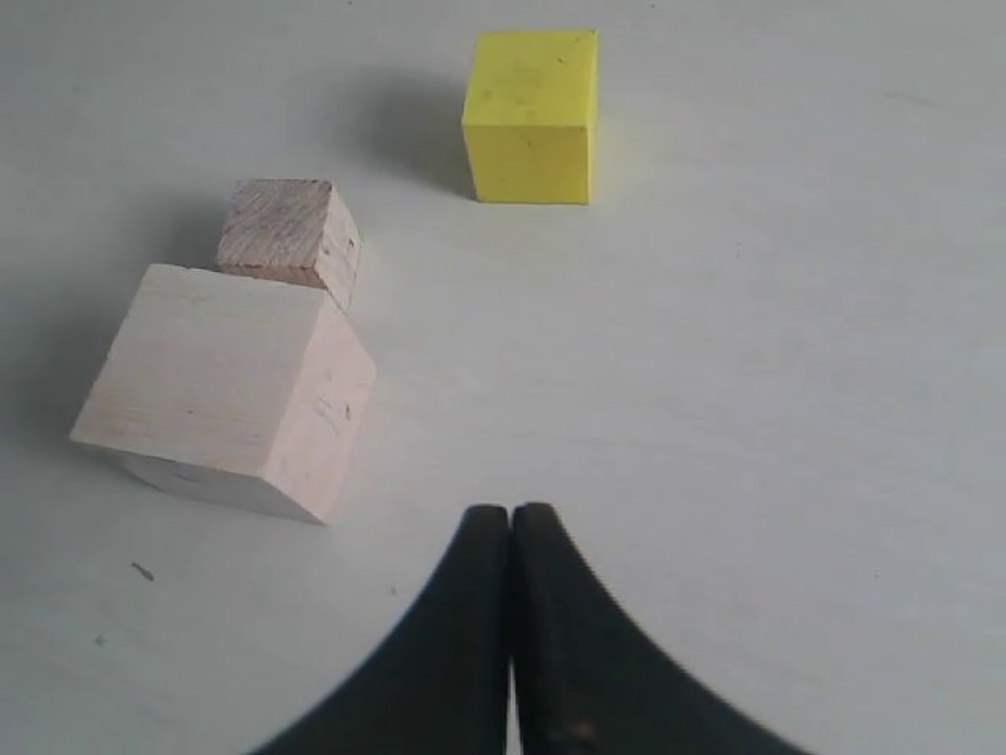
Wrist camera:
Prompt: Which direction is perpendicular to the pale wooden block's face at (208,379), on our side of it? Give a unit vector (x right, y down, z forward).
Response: (-0.10, -0.37, -0.92)

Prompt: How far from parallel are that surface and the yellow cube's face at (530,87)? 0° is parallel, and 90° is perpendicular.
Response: 1 degree.

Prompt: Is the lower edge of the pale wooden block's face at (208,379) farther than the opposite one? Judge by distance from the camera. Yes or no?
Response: No.

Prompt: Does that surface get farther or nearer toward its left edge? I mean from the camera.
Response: Farther.

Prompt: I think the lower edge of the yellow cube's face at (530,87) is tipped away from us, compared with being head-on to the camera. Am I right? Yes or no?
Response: No.

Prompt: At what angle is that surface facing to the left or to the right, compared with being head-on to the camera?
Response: To the left by 7 degrees.

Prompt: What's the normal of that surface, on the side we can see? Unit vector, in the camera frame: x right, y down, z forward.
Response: (-0.11, -0.38, -0.92)

